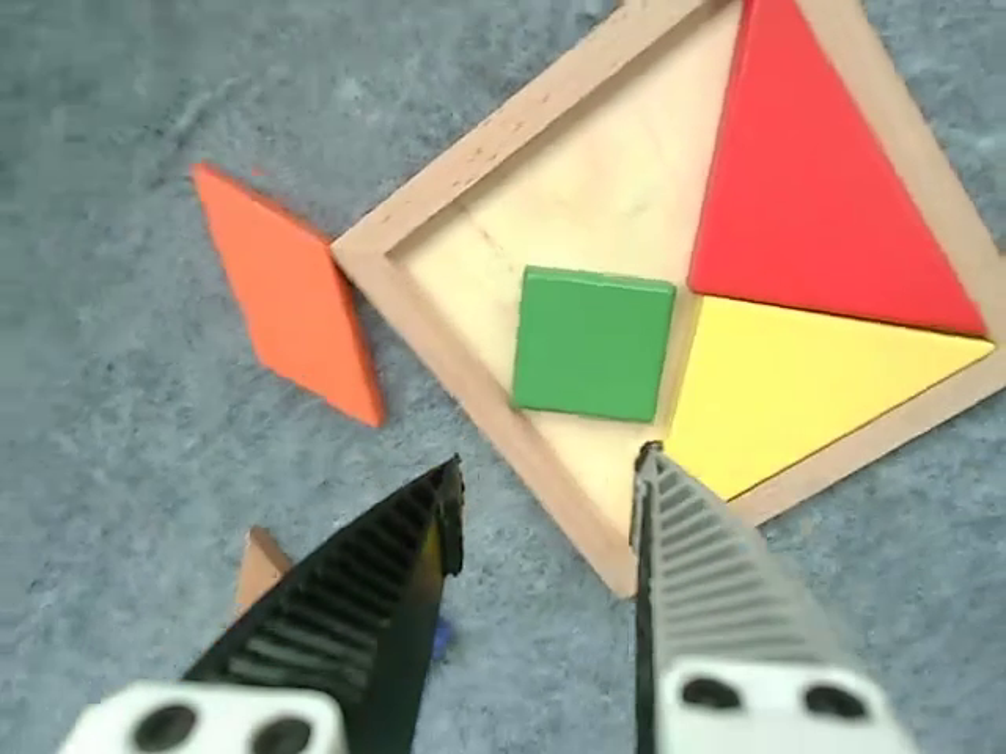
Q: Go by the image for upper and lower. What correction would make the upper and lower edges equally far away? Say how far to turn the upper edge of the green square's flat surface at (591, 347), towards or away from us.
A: Turn it 18 deg away from us
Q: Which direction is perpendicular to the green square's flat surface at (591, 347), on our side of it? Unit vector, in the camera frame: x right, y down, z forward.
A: [-0.09, 0.35, -0.93]
